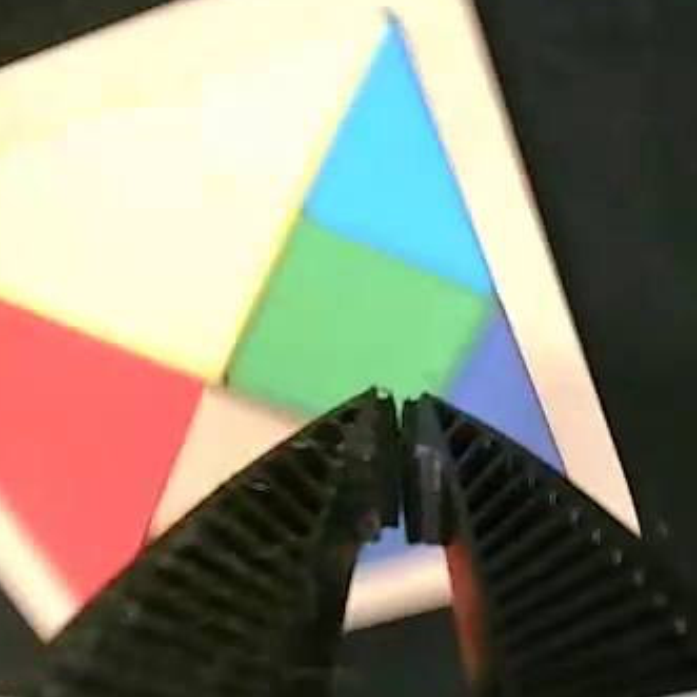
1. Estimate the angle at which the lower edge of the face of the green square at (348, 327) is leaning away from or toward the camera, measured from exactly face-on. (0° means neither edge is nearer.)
27 deg away
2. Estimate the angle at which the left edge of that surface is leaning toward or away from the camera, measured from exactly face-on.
5 deg away
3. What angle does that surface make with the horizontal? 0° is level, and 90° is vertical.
1 deg
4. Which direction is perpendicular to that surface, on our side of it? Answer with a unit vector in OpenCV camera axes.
[-0.07, 0.47, -0.88]
